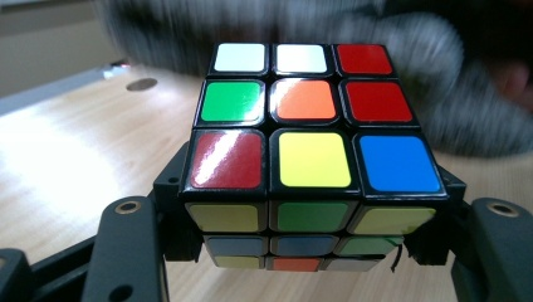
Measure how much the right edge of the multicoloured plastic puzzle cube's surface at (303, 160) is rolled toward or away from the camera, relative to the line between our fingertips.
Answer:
0°
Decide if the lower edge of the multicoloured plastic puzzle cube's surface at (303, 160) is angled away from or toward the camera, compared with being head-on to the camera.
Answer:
toward
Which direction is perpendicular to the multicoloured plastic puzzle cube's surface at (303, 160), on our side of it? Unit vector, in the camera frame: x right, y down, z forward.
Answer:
x=0.01, y=-0.54, z=-0.84
